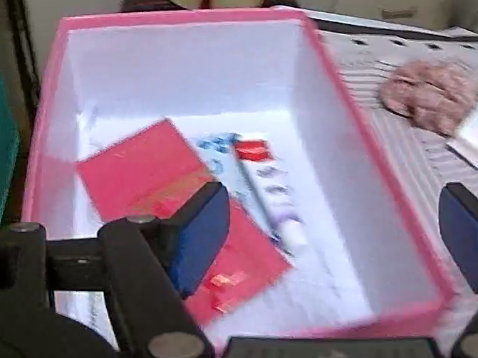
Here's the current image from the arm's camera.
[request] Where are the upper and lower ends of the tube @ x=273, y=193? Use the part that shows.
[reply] x=246, y=132 and x=300, y=254
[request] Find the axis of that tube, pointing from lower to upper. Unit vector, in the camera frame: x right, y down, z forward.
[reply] (-0.23, -0.64, 0.74)
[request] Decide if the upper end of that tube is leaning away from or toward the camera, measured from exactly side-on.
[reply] away
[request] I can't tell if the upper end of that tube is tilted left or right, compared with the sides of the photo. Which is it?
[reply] left
